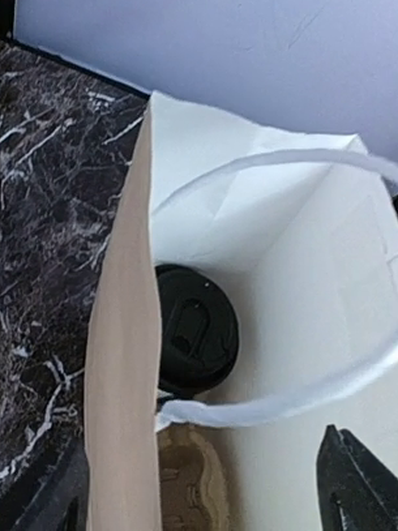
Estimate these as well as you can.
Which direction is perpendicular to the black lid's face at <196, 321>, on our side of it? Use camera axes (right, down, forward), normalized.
x=0.44, y=-0.38, z=-0.82
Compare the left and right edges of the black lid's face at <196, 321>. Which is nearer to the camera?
Left.
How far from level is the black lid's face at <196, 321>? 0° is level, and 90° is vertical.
11 deg.
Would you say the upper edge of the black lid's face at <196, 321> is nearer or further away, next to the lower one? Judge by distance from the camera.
Further away.
